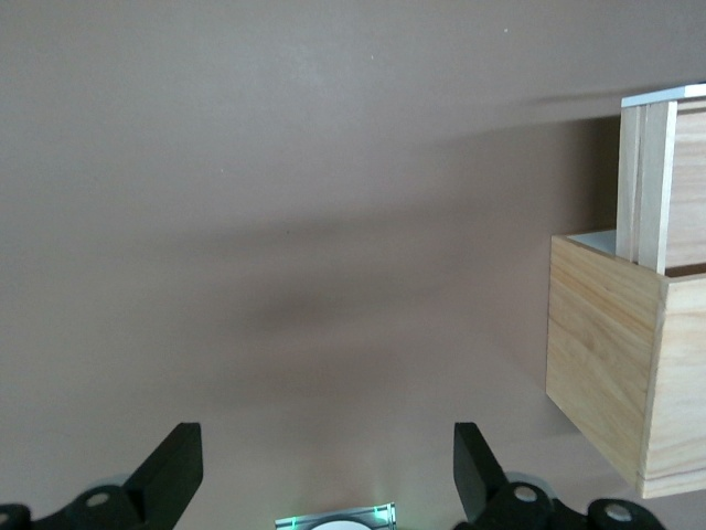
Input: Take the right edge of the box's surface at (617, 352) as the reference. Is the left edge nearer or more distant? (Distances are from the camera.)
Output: More distant.
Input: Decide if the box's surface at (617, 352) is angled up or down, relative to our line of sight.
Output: Down.
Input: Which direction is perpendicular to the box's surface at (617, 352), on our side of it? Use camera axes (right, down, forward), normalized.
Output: x=-0.99, y=0.11, z=-0.07
